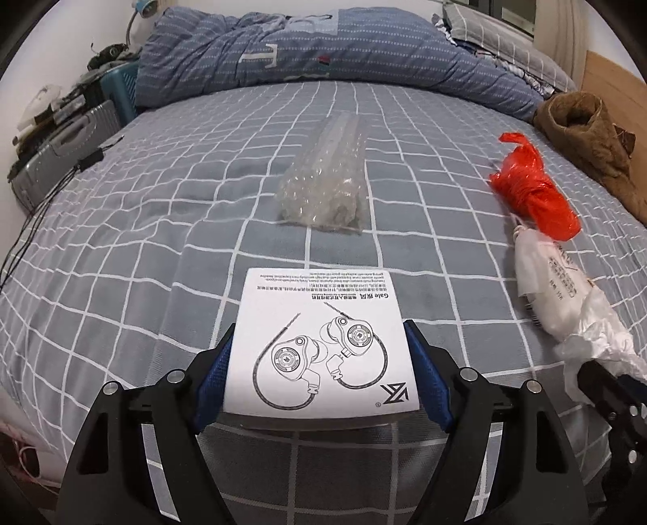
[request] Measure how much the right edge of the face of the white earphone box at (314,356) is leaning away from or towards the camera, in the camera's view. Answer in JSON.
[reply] {"direction": "away", "degrees": 2}
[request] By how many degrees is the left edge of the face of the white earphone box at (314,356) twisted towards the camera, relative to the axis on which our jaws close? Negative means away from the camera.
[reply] 3
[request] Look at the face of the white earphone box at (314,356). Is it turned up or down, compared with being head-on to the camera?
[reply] Up.
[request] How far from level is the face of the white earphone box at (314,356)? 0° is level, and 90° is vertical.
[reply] 5 deg.
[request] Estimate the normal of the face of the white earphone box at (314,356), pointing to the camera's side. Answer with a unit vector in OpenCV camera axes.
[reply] (0.06, -0.69, -0.73)
